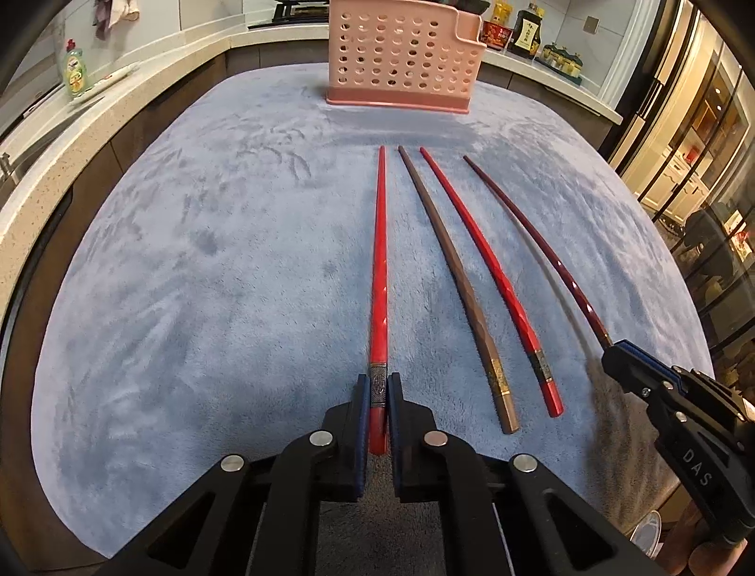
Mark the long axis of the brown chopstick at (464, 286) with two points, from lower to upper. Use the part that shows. (512, 433) and (399, 146)
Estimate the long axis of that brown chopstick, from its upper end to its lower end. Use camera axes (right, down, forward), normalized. (0.19, 0.83, -0.52)
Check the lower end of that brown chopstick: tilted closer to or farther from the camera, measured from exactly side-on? closer to the camera
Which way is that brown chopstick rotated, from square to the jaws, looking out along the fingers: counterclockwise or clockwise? counterclockwise
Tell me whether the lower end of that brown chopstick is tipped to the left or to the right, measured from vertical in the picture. to the right
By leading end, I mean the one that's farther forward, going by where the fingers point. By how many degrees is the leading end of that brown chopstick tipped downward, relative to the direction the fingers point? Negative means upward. -46
